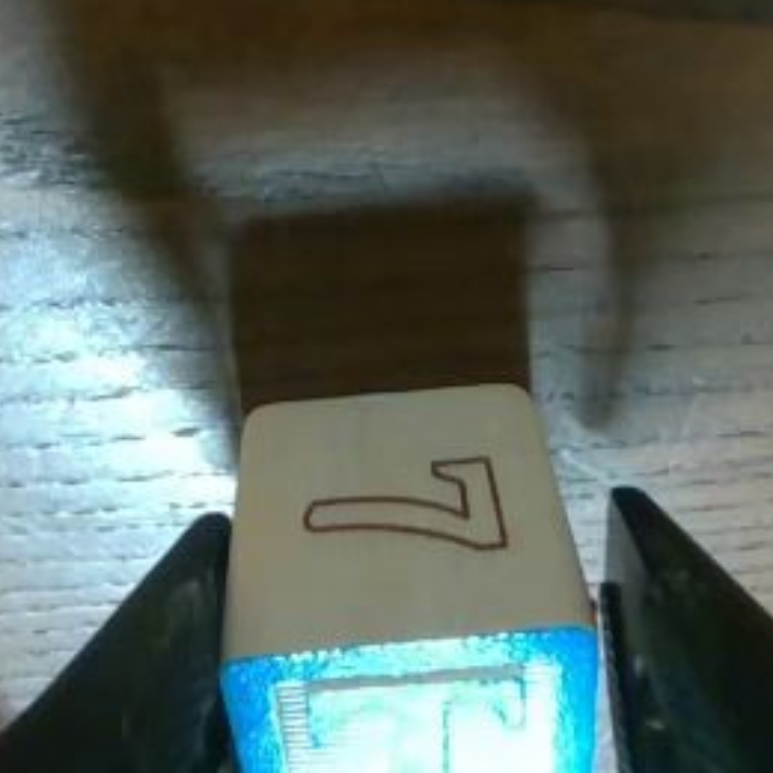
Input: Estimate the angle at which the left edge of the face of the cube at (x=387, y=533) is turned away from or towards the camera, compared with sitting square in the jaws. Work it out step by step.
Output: Normal (right, down, forward): [-0.07, -0.72, -0.69]
Line between the fingertips: [1.00, 0.01, -0.02]
Result: Away by 4°.
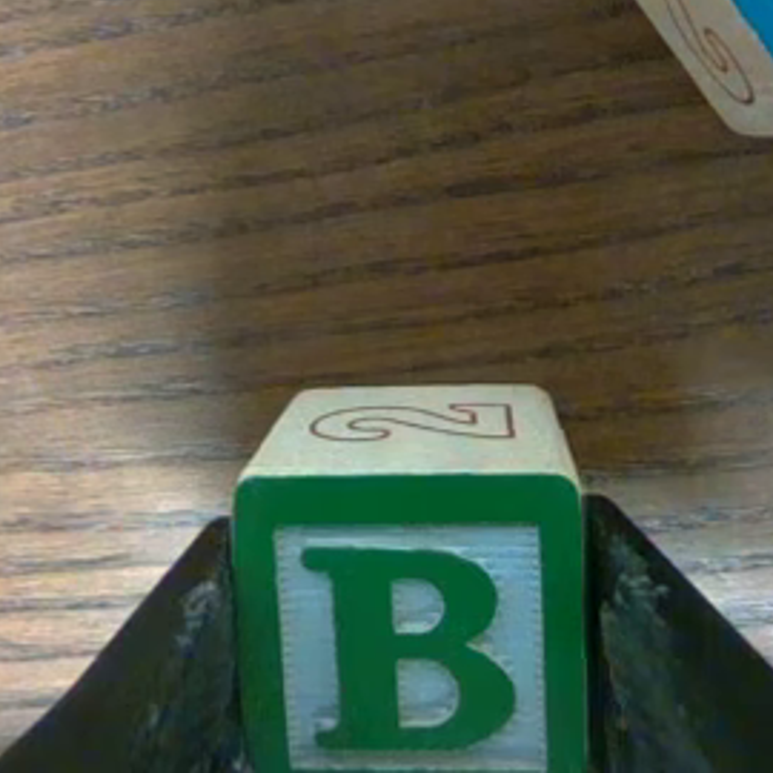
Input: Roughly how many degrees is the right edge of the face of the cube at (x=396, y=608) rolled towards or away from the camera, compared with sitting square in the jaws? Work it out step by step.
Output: Normal (right, down, forward): [-0.06, 0.17, -0.98]
Line between the fingertips: [1.00, 0.01, -0.01]
Result: Towards by 3°.
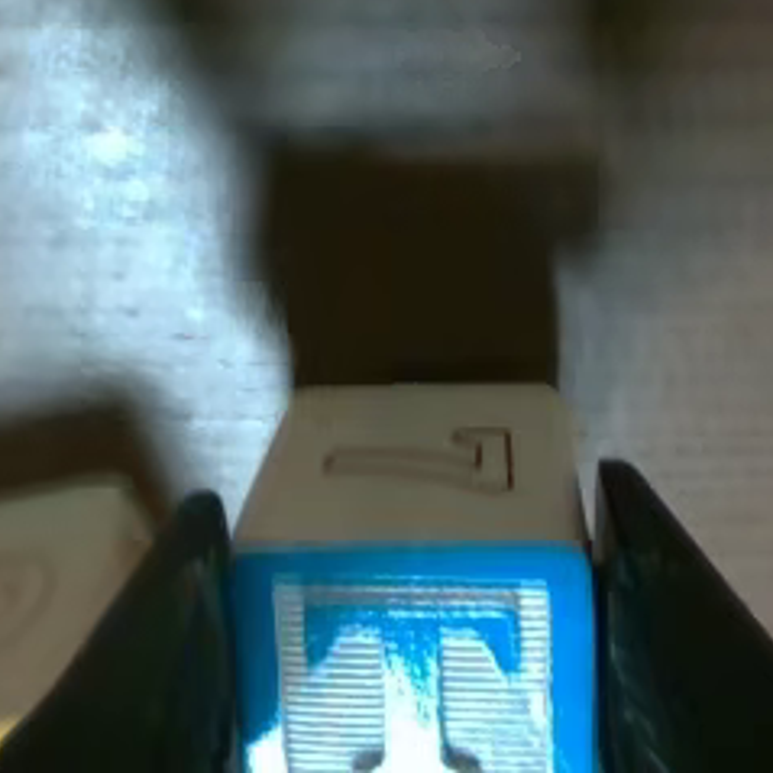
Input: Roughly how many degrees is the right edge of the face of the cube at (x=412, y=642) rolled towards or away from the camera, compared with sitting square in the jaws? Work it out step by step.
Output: Normal (right, down, forward): [-0.08, 0.32, -0.95]
Line between the fingertips: [1.00, 0.01, 0.00]
Result: Towards by 5°.
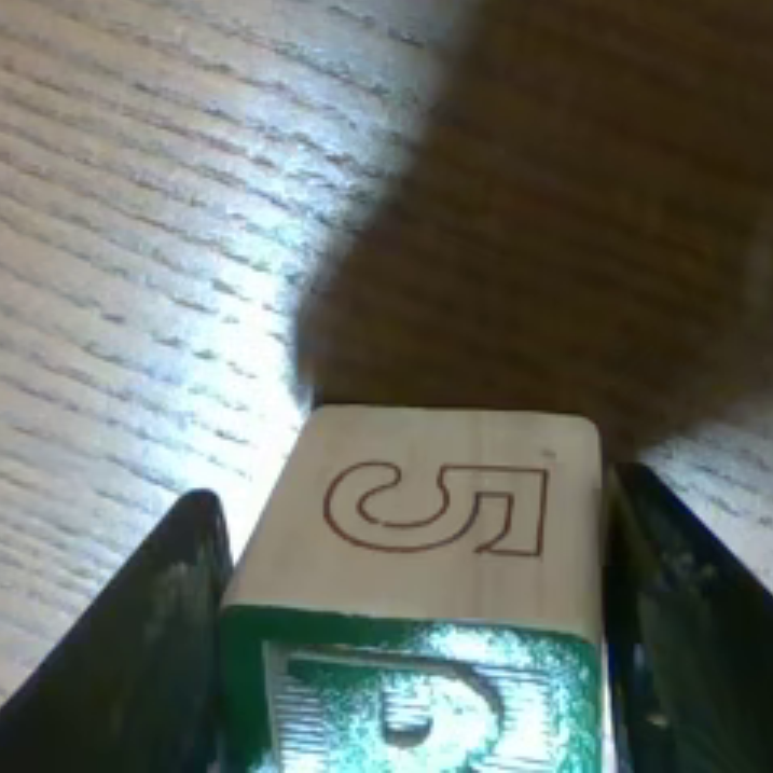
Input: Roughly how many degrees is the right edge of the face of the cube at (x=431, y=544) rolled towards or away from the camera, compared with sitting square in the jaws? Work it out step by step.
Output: Normal (right, down, forward): [-0.03, -0.85, -0.52]
Line between the fingertips: [1.00, 0.01, -0.01]
Result: Towards by 2°.
